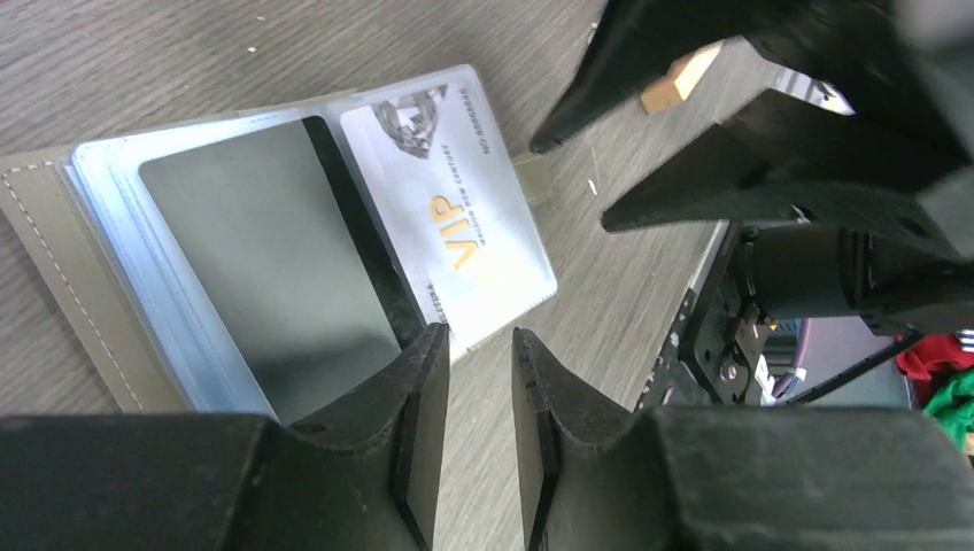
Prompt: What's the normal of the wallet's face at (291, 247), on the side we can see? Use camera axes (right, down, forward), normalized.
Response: (0.61, -0.08, -0.79)

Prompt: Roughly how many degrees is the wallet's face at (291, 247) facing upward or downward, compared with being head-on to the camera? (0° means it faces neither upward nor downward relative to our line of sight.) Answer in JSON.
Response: {"direction": "up", "degrees": 8}

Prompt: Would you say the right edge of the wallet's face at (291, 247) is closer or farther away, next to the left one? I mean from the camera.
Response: Farther away.

